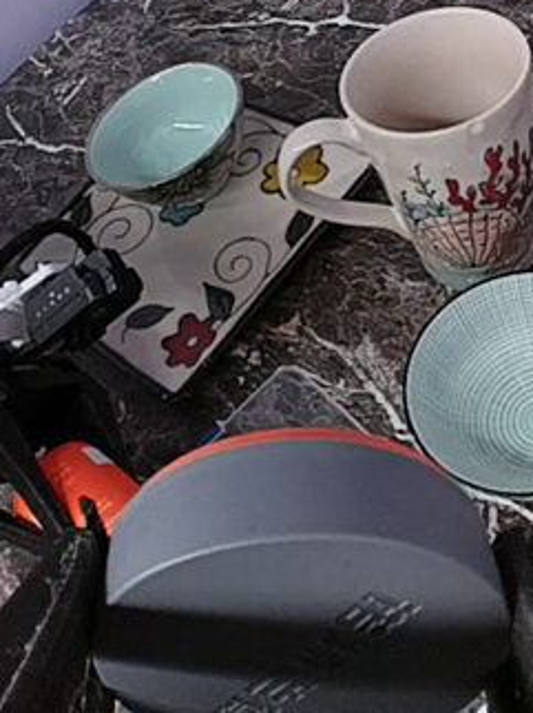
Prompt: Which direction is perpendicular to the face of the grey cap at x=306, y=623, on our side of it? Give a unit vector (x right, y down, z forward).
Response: (-0.01, 0.49, -0.87)

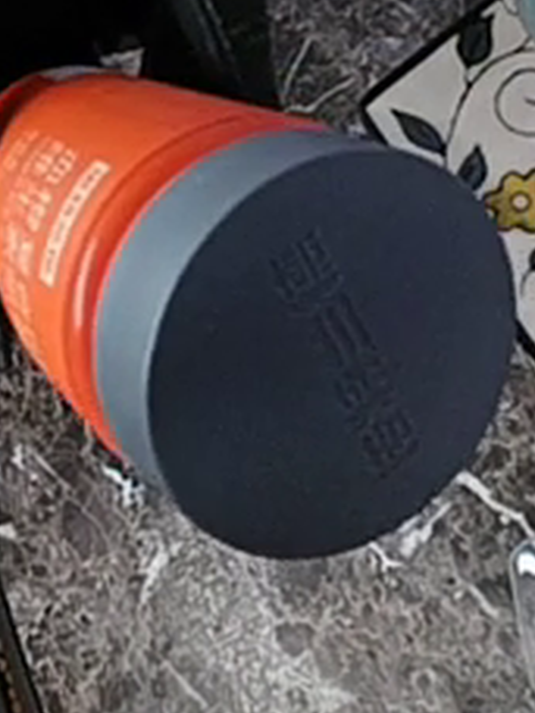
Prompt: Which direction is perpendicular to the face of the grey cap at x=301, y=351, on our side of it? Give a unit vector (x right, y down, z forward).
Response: (0.47, 0.30, -0.83)

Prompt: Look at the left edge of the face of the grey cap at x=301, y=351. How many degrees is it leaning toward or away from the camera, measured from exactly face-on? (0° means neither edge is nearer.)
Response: 31° toward the camera

